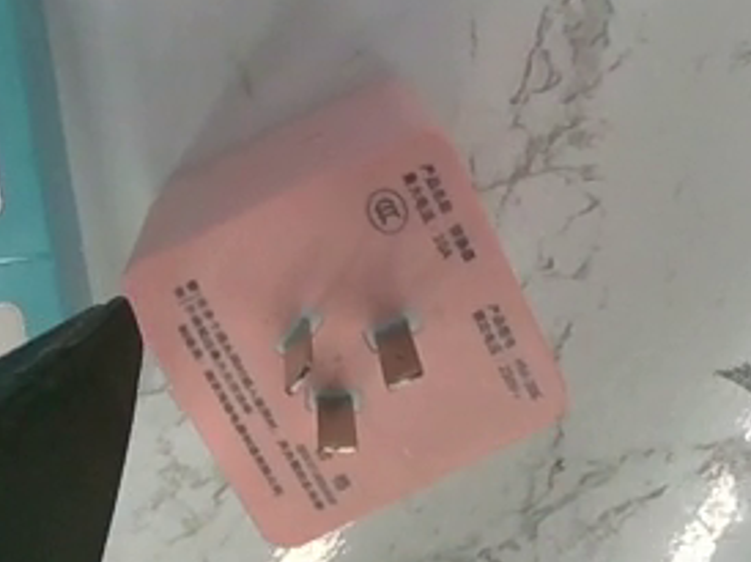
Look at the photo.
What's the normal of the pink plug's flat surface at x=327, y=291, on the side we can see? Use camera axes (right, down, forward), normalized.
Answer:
[0.10, 0.31, -0.95]
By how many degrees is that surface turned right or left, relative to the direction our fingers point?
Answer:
12 deg right.
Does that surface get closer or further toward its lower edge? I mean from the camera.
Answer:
Further.
